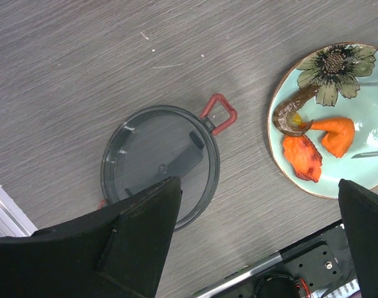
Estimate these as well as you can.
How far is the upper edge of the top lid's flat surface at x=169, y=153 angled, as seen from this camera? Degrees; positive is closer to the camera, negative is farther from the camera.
18
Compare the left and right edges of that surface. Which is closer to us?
the right edge
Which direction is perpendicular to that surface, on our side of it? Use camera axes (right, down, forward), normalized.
x=-0.14, y=0.29, z=-0.95
